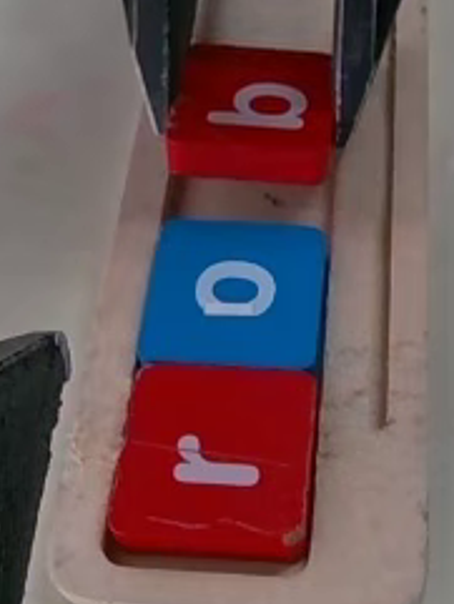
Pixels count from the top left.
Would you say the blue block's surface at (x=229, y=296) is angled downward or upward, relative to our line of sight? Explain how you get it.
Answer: Normal (right, down, forward): (-0.09, -0.54, -0.84)
Result: up
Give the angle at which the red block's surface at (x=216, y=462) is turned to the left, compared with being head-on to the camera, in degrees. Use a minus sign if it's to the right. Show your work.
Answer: Normal (right, down, forward): (-0.09, -0.54, -0.84)
Result: 6
